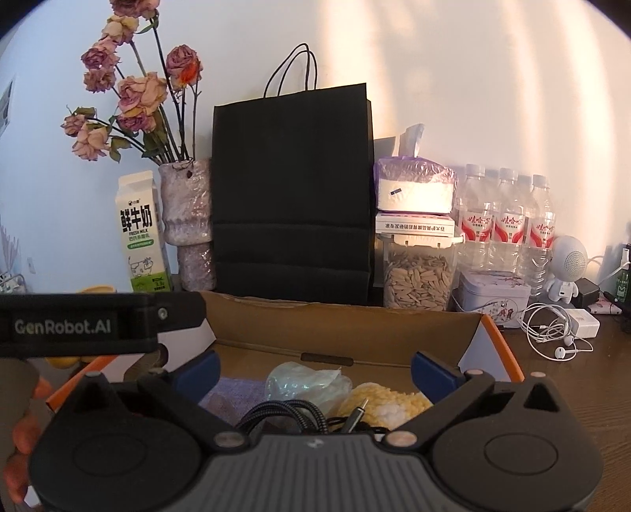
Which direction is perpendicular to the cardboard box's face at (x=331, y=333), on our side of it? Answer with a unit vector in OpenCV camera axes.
(-0.25, 0.28, -0.93)

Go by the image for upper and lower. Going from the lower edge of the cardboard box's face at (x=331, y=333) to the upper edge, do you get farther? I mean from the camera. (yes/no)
No.

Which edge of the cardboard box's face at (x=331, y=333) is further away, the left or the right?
Left.

